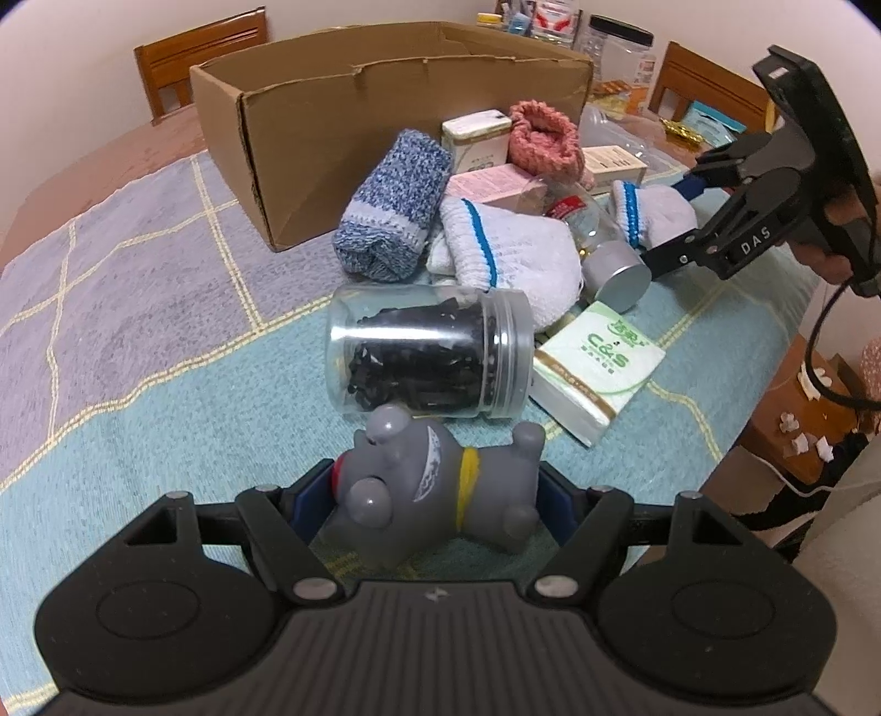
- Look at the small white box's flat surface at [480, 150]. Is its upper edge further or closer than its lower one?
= Closer
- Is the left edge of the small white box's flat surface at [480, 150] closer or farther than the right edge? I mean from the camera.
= Closer
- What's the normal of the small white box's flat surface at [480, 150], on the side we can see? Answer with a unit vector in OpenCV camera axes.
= x=0.53, y=0.75, z=-0.39
